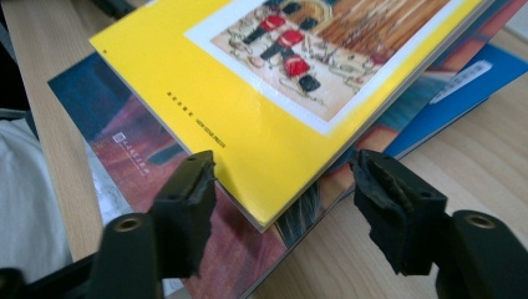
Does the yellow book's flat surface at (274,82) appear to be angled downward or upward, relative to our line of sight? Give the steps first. Normal (right, down, forward): (-0.11, -0.46, -0.88)
Result: upward
